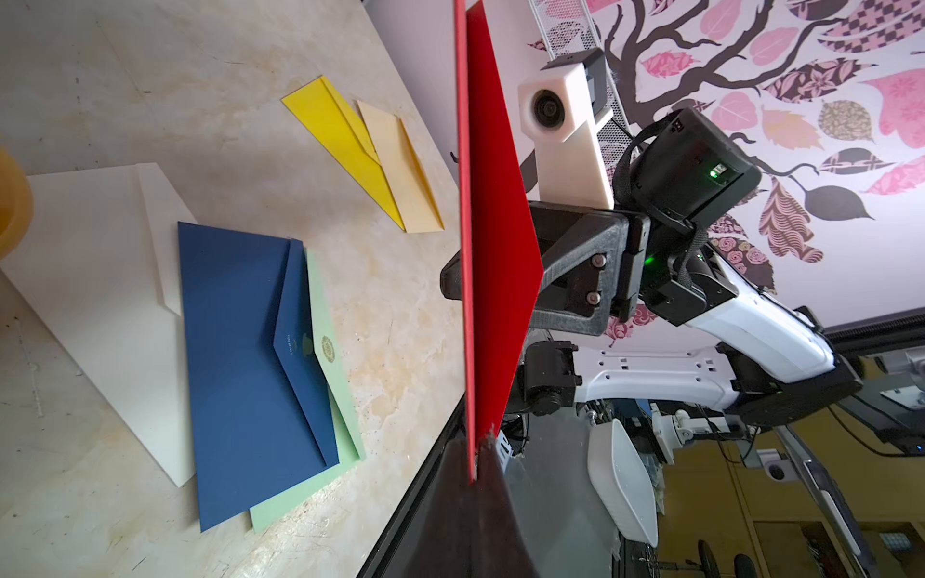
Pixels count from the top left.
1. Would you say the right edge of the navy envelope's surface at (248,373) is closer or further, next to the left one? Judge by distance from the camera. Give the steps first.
Normal (right, down, forward): [0.78, -0.36, -0.51]
Result: Further.
